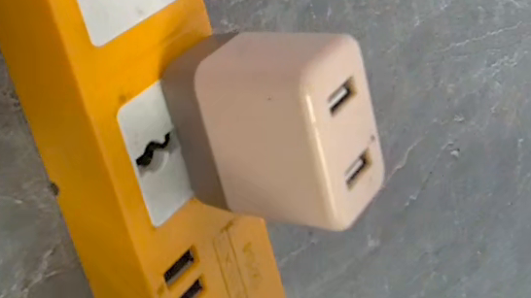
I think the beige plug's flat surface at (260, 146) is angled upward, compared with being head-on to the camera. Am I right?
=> Nope
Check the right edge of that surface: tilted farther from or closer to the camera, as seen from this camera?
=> Closer
